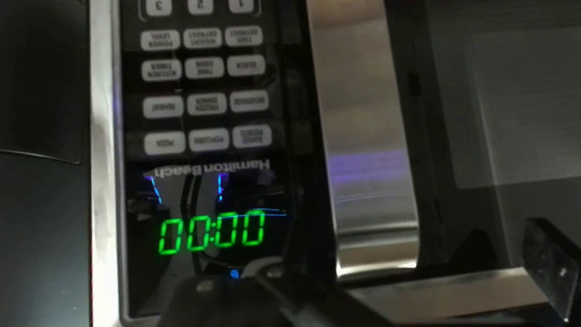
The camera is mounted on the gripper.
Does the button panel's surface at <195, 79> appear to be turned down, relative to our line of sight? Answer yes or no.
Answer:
No.
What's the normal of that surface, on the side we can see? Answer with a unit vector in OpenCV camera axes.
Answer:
(-0.03, -0.27, -0.96)
